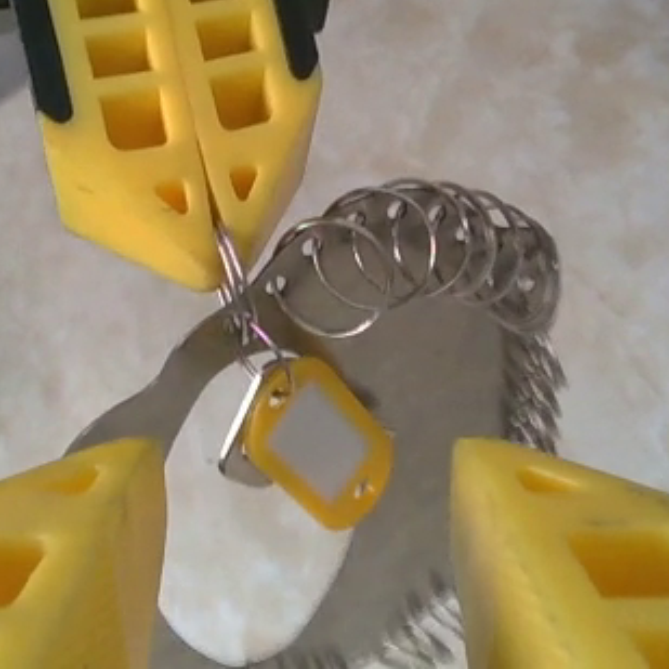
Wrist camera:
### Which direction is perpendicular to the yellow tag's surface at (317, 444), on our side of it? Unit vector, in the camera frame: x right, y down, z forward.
[0.59, 0.33, -0.73]

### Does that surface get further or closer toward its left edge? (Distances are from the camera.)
Closer.

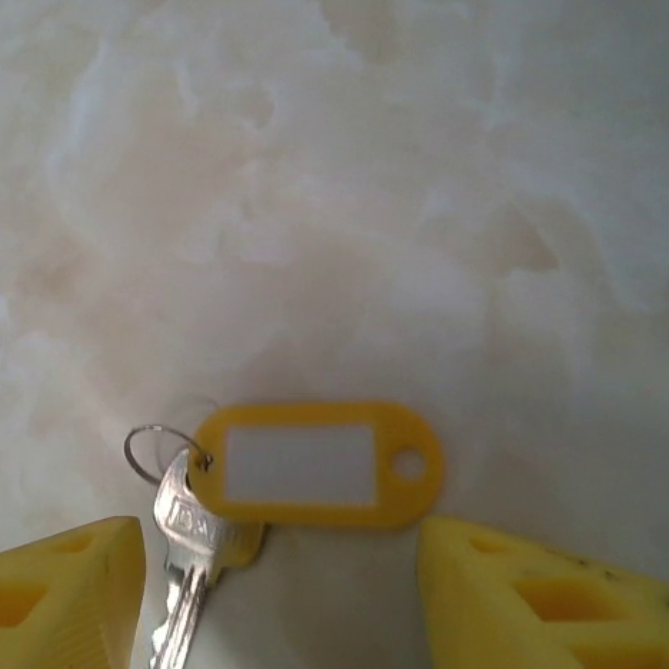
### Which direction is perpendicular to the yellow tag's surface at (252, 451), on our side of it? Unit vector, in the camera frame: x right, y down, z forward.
[-0.31, -0.24, -0.92]

